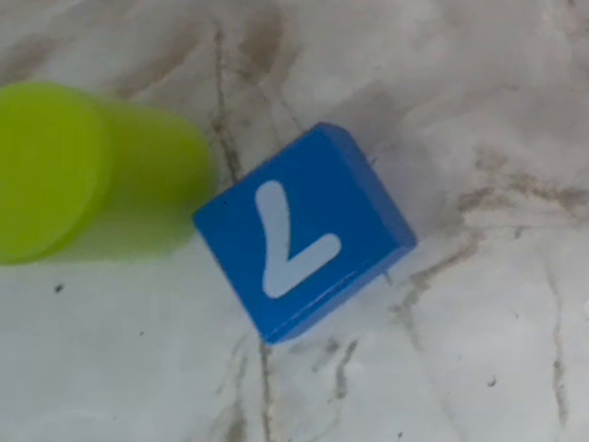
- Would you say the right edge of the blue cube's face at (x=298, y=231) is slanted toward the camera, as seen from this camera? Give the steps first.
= Normal (right, down, forward): x=-0.39, y=-0.02, z=-0.92
Result: Yes.
